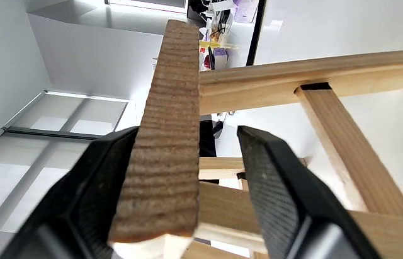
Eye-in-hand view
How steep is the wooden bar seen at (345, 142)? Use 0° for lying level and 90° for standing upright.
3 degrees.
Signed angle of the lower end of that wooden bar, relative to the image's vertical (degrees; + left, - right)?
-31
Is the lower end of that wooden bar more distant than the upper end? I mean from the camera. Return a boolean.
False
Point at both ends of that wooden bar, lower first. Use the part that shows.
(389, 218) and (307, 83)
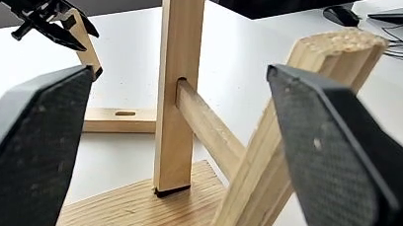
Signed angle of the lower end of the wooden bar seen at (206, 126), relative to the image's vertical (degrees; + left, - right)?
-37
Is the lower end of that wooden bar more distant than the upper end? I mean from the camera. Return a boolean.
False
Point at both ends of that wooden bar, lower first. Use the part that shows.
(241, 171) and (175, 84)
